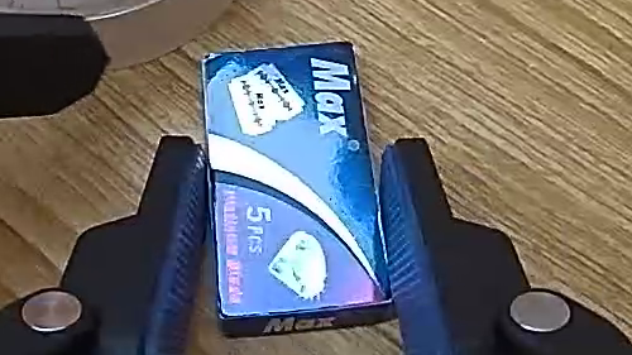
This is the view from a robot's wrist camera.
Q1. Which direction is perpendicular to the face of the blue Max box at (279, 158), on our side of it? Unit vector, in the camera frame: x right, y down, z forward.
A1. [-0.01, -0.39, -0.92]

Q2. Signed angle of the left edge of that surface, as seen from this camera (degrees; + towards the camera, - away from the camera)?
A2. -3

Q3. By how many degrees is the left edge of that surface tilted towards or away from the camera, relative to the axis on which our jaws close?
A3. 3 deg away from the camera

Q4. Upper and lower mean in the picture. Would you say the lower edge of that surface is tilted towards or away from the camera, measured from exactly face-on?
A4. Towards the camera

